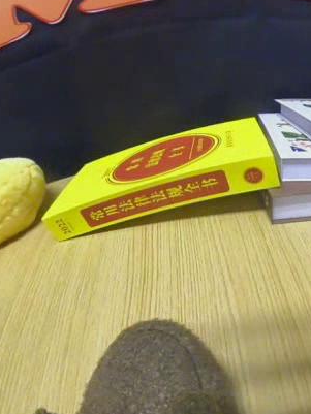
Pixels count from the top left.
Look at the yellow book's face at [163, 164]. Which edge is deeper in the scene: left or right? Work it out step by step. Normal (right, down, forward): [-0.38, -0.81, -0.45]
Result: The left edge
